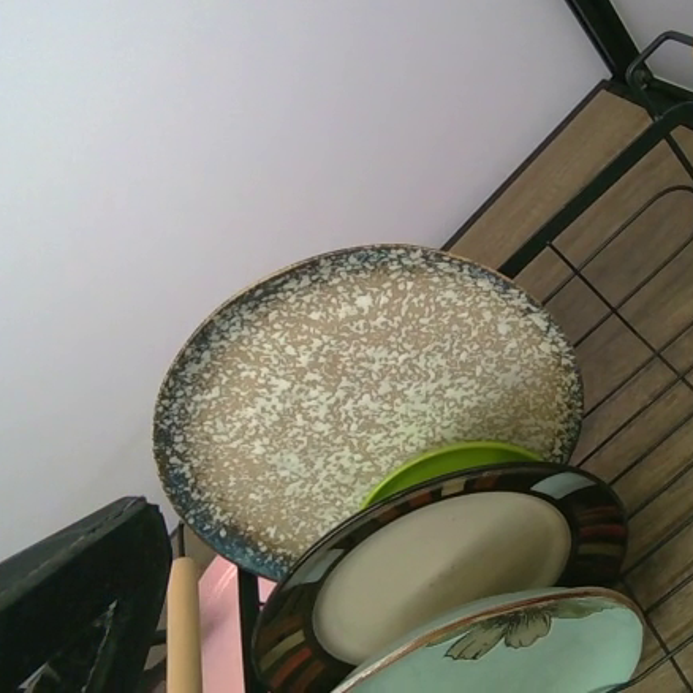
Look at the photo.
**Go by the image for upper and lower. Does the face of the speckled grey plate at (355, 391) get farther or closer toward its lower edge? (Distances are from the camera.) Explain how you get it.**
Normal (right, down, forward): [0.09, 0.52, -0.85]
Result: farther

